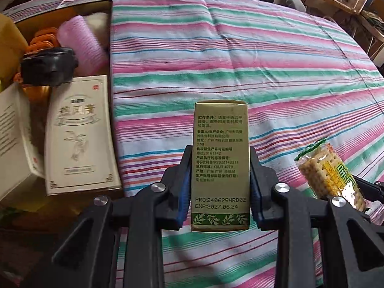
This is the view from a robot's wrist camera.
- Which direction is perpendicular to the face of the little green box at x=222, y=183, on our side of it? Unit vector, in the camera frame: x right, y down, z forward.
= (-0.07, -0.21, -0.98)
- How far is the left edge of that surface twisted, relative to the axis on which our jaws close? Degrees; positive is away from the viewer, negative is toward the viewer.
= -3
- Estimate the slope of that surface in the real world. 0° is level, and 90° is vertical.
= 16°.
